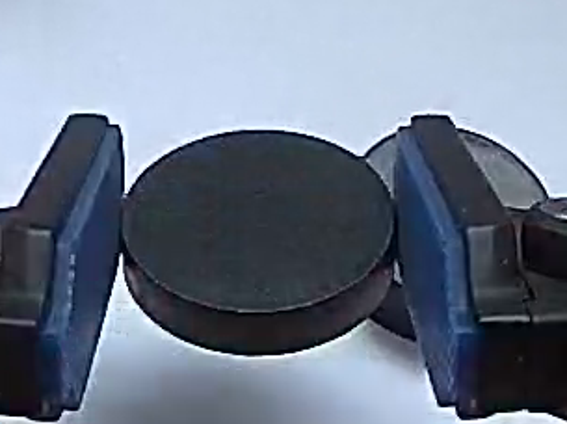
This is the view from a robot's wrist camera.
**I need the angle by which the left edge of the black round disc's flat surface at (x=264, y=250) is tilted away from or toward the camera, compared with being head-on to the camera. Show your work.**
Normal (right, down, forward): [-0.01, -0.65, -0.76]
Result: away by 2 degrees

